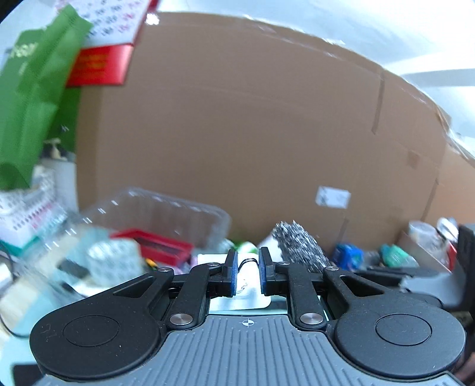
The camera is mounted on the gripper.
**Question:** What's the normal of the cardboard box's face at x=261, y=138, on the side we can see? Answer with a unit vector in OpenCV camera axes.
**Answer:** x=0.05, y=0.32, z=-0.95

